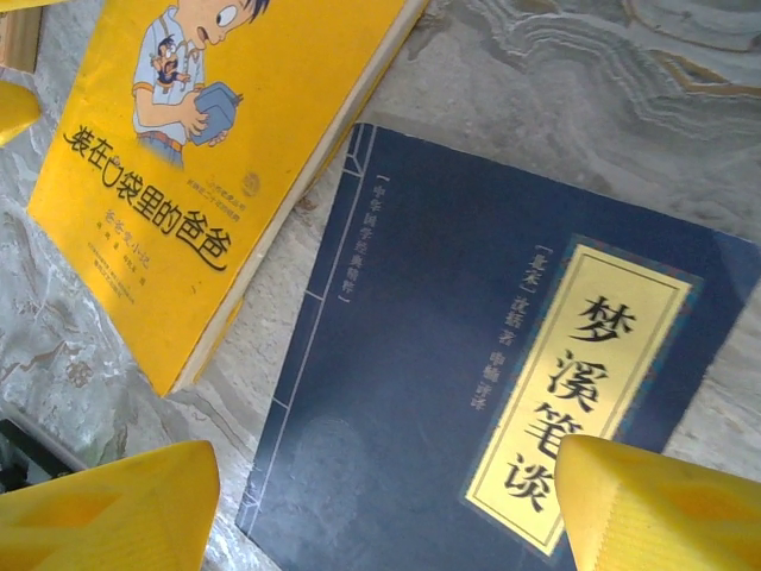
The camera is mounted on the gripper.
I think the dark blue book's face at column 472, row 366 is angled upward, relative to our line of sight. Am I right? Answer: No.
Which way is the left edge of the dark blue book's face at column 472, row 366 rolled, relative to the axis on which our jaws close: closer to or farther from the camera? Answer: Farther from the camera.
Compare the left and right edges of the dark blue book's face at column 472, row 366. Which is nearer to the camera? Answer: The right edge.
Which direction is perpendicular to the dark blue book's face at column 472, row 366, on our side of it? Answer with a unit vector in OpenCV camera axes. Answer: x=-0.49, y=0.08, z=-0.87
